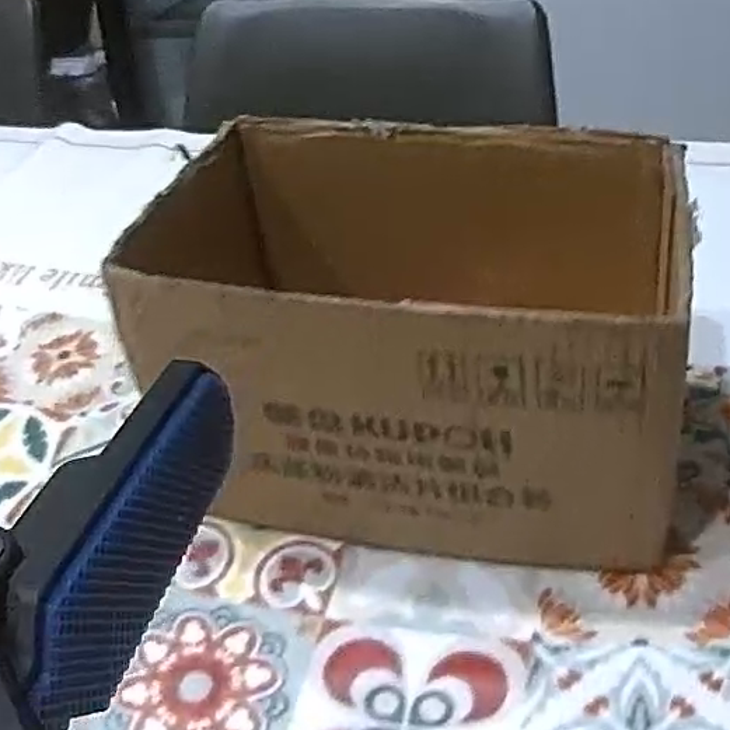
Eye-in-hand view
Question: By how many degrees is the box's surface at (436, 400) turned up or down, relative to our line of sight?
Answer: 45° down

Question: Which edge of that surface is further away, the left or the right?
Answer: The left edge

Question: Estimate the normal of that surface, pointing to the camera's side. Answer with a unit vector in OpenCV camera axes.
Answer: (-0.29, 0.66, -0.69)

